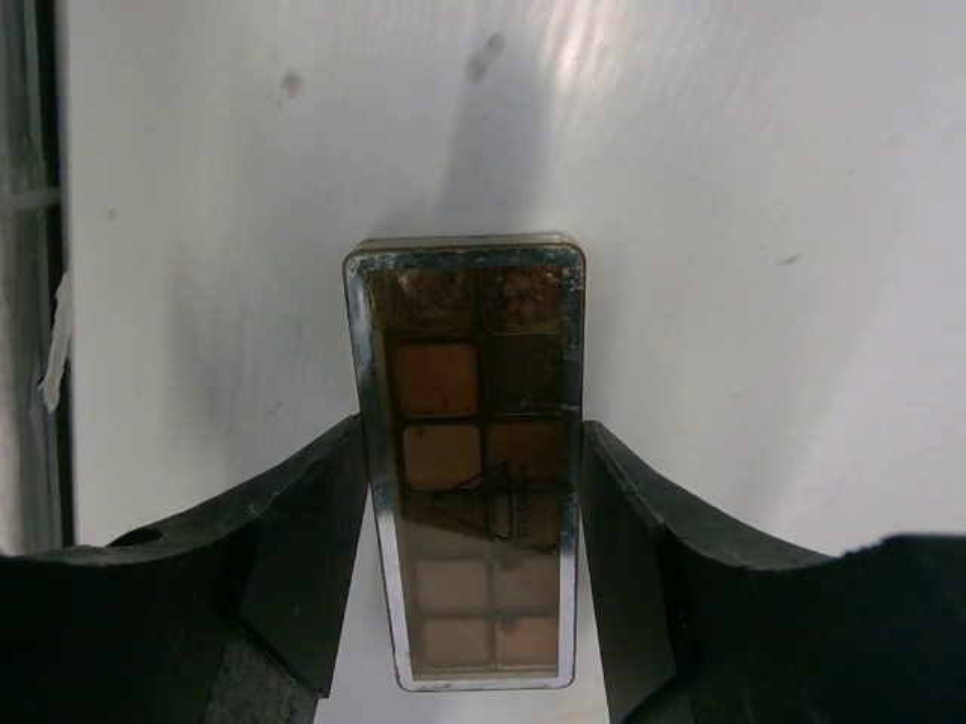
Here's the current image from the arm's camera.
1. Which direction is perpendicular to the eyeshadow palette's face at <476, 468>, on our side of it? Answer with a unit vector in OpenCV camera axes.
(-0.01, 0.35, -0.94)
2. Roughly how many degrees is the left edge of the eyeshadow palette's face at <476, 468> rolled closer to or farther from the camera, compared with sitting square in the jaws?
Closer by 1 degree.
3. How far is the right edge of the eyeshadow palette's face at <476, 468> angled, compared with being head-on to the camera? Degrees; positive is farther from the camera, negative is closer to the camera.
-1
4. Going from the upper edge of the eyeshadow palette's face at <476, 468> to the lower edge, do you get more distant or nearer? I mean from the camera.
More distant.
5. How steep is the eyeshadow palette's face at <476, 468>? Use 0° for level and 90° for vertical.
2 degrees.
